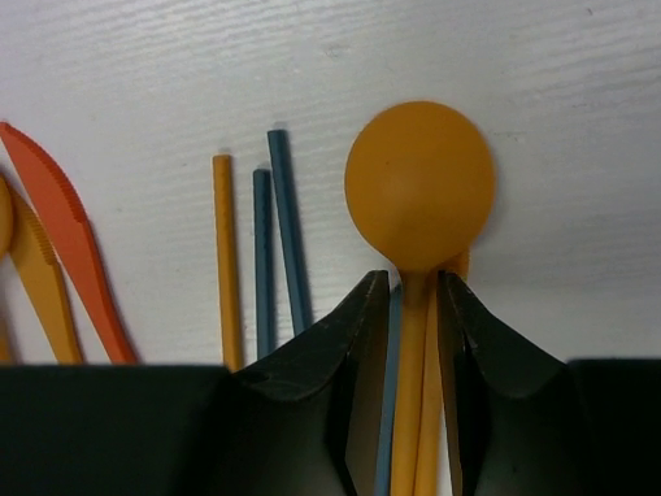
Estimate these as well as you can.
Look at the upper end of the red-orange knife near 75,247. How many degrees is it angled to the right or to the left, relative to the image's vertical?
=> Left by 24°
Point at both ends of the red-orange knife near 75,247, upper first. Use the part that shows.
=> 19,118 and 127,366
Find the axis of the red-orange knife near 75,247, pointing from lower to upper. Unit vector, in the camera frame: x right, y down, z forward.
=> (-0.30, -0.92, -0.25)
